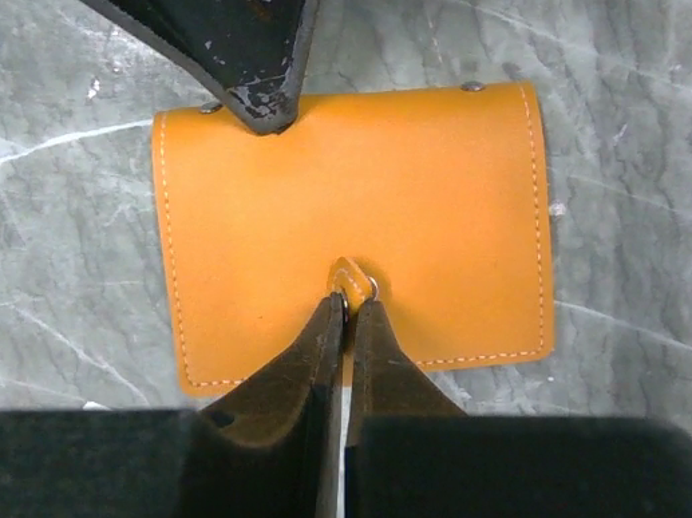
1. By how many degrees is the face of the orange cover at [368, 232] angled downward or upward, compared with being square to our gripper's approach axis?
45° upward
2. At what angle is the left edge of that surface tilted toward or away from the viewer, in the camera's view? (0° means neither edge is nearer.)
3° toward the viewer
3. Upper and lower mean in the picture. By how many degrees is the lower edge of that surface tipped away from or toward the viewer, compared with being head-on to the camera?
4° away from the viewer
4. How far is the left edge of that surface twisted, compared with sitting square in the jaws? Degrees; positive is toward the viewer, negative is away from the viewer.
4
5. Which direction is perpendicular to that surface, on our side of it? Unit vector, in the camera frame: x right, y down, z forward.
(0.01, 0.12, -0.99)
